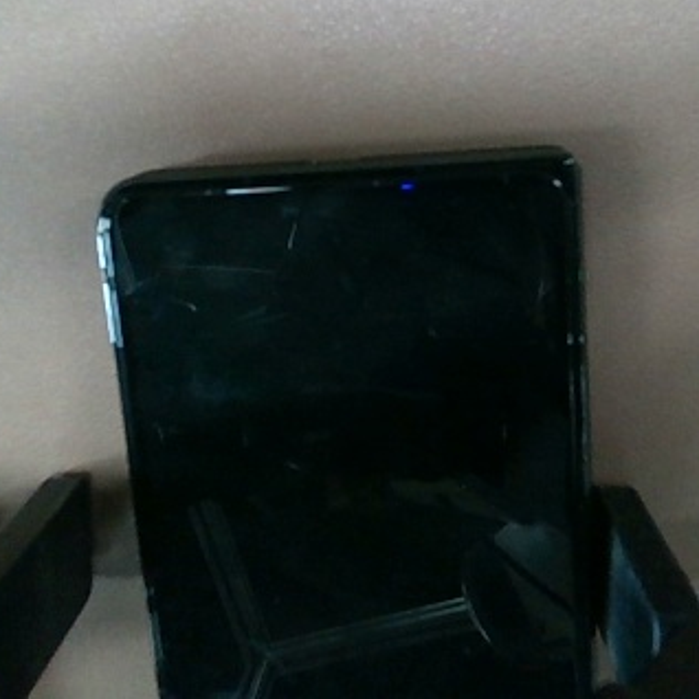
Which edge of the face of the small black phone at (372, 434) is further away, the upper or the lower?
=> Lower
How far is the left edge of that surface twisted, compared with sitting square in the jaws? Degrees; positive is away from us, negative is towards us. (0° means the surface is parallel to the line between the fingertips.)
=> 0
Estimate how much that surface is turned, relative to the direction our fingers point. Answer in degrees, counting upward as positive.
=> -4
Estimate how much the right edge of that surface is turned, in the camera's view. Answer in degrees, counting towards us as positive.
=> 2
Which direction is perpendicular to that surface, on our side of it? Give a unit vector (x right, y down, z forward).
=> (-0.06, 0.34, -0.94)
